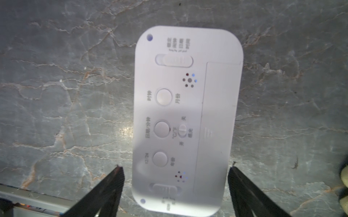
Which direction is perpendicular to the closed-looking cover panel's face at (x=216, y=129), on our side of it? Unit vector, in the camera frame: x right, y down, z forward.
(-0.08, 0.14, -0.99)
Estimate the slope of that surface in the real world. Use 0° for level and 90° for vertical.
1°.
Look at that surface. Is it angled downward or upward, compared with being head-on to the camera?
Down.
